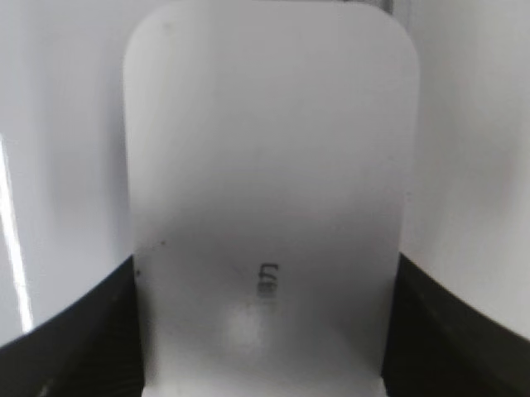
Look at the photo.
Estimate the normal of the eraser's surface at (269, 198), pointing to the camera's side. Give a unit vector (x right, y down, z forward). (0.02, 0.24, -0.97)
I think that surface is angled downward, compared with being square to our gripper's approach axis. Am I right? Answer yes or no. no
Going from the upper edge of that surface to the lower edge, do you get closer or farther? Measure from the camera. farther
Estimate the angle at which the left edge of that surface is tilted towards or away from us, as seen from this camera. 2 degrees towards
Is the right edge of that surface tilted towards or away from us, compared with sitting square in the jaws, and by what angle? 0 degrees
